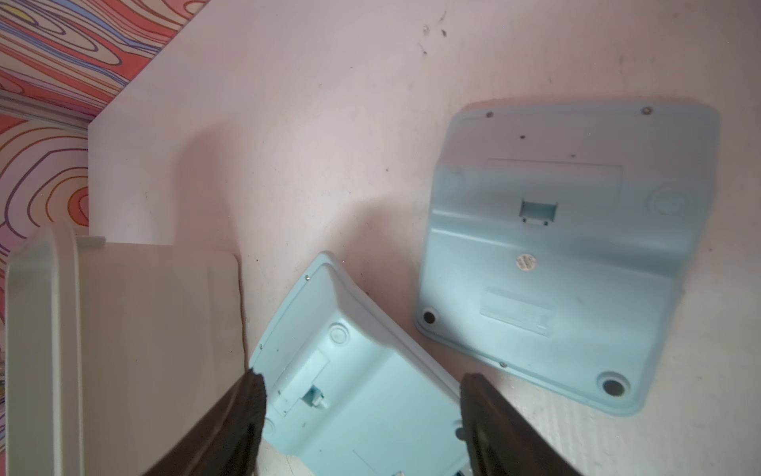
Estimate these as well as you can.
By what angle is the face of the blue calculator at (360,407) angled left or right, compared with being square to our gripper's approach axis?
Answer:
left by 10 degrees
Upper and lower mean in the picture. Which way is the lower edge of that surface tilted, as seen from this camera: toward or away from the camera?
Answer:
away
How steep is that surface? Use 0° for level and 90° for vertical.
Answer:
26 degrees
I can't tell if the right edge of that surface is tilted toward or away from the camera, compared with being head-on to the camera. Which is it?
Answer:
toward
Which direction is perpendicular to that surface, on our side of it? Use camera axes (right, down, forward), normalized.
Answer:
x=-0.13, y=0.28, z=-0.95
